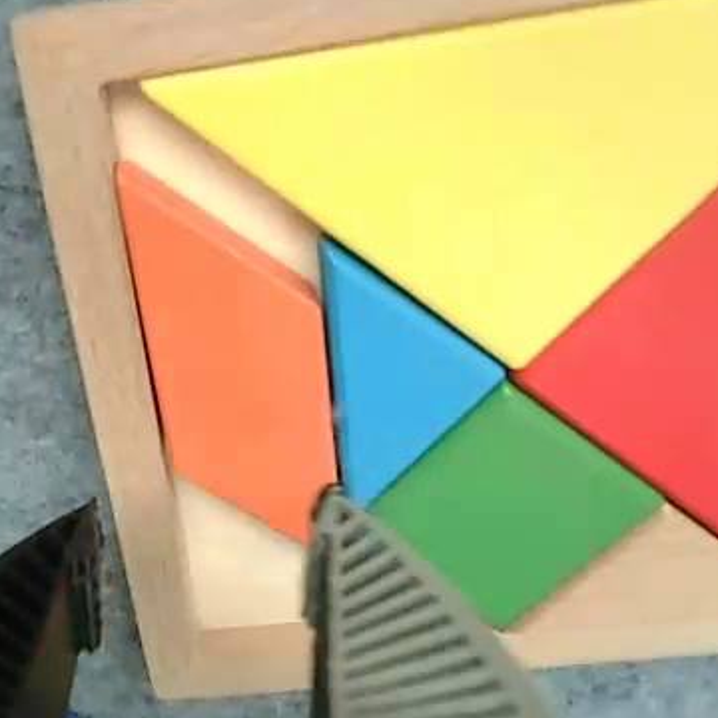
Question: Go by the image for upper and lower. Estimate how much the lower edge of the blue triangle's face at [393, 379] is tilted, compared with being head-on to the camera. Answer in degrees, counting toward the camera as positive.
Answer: -28

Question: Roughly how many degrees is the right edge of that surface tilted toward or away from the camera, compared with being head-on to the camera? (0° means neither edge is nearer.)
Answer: away from the camera by 11 degrees

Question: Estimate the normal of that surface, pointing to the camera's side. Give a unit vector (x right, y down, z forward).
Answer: (0.15, 0.44, -0.89)

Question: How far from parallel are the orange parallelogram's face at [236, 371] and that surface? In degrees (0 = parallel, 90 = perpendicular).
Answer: 2 degrees

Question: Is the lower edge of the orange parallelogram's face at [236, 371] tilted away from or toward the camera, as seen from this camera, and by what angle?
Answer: away from the camera by 28 degrees

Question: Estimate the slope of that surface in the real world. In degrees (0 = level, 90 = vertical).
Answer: 2 degrees

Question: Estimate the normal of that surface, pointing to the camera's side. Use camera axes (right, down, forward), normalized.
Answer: (0.13, 0.46, -0.88)

